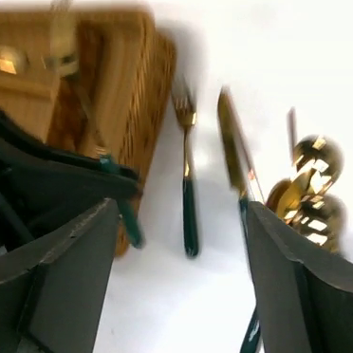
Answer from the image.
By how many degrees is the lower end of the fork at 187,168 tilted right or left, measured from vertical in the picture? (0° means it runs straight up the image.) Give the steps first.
Ends: lower 191,257; upper 183,80
Result: Right by 3°
